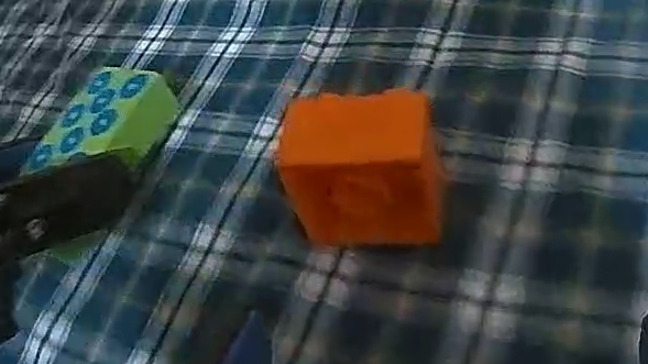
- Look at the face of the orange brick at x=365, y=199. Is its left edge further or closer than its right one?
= further
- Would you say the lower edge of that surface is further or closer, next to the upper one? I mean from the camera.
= further
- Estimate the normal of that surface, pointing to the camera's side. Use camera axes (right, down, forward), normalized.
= (-0.18, 0.76, -0.62)
